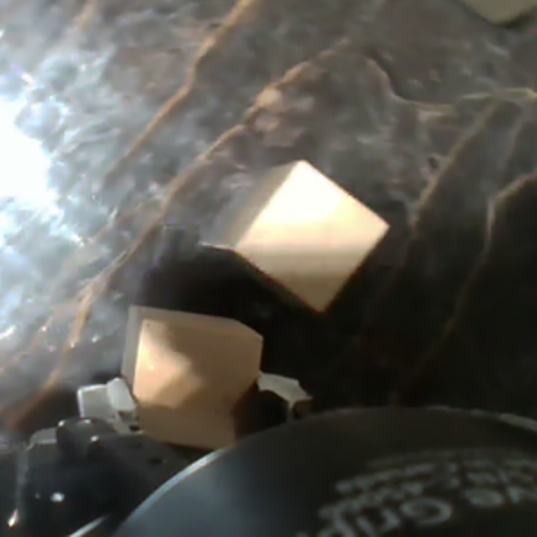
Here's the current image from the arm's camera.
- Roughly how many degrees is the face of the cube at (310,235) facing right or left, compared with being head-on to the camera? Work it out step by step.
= Normal (right, down, forward): (0.23, 0.04, -0.97)
Result: 16 degrees right
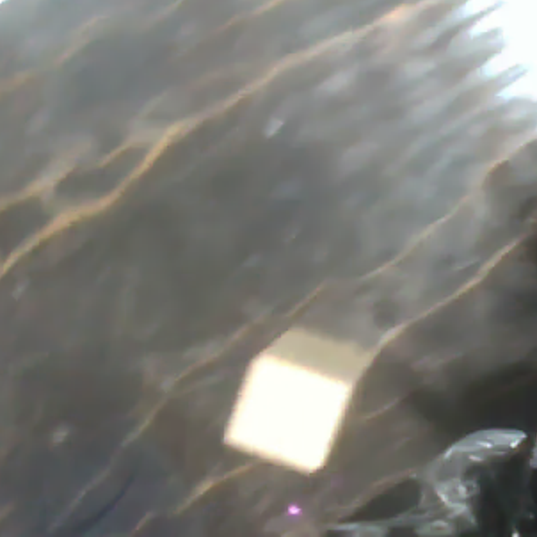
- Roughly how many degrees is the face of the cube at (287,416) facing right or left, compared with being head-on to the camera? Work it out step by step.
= Normal (right, down, forward): (-0.34, 0.16, -0.93)
Result: 19 degrees left
